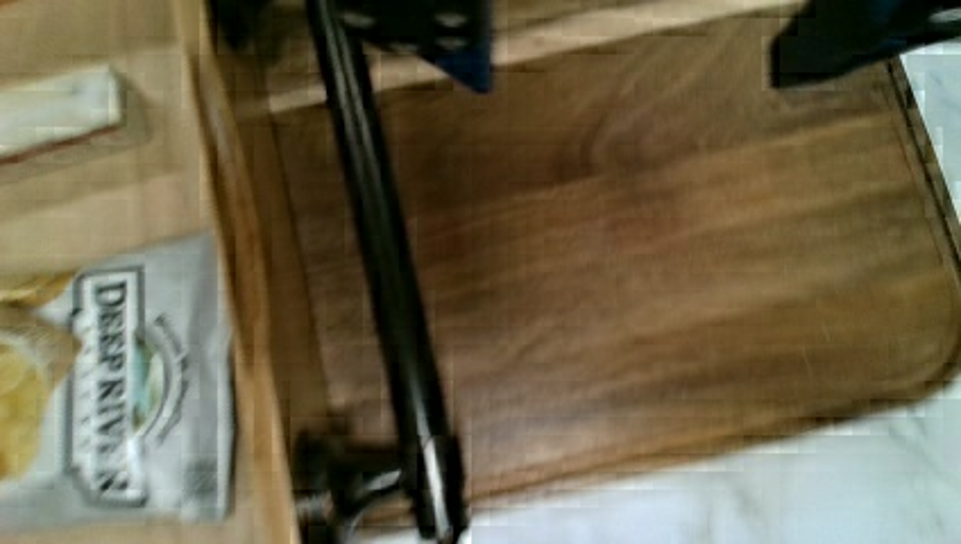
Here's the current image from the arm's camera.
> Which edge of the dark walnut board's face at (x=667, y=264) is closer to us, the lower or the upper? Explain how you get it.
Normal (right, down, forward): (-0.01, -0.18, -0.98)
Result: The lower edge
